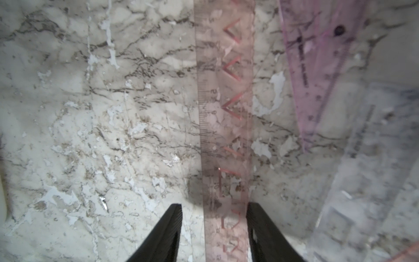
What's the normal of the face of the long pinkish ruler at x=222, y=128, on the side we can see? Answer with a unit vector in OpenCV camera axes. (-0.21, 0.23, -0.95)
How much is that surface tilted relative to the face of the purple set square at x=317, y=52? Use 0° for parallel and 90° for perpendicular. 0°
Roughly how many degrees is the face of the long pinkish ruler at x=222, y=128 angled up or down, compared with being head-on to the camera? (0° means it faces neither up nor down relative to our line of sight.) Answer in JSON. {"direction": "down", "degrees": 13}
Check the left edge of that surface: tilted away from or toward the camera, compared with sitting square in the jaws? Away
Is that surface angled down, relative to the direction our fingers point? No
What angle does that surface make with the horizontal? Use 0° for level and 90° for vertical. 0°
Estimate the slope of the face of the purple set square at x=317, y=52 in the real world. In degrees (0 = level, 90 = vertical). 0°
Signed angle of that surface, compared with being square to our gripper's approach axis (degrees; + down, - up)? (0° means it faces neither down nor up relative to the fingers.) -13
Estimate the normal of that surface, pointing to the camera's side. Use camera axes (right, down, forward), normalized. (-0.21, 0.23, -0.95)
